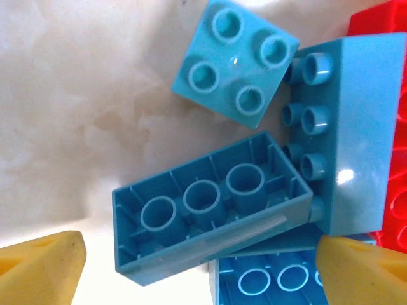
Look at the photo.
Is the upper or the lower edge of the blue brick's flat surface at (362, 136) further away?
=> The lower edge.
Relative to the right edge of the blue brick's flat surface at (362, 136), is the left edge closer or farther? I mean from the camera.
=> Closer.
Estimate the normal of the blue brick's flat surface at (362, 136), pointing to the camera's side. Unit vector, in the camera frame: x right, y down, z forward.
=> [0.12, 0.26, -0.96]
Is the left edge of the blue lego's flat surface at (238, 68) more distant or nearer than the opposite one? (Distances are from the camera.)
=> Nearer.
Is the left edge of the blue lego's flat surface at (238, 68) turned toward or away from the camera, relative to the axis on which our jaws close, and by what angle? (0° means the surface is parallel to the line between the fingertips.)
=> Toward the camera by 7°.
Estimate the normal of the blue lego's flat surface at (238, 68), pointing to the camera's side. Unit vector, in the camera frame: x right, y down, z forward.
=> [0.12, 0.28, -0.95]
